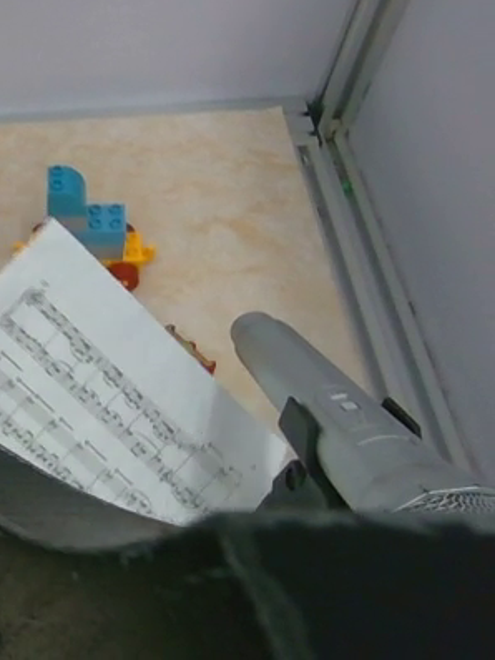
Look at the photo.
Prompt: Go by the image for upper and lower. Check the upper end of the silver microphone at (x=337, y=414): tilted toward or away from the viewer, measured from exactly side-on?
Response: away

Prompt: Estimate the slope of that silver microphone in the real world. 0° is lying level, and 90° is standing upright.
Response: 35°

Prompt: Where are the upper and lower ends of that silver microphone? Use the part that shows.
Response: (x=242, y=315) and (x=453, y=533)

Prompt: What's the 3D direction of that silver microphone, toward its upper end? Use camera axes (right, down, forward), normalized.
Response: (-0.28, -0.35, 0.89)

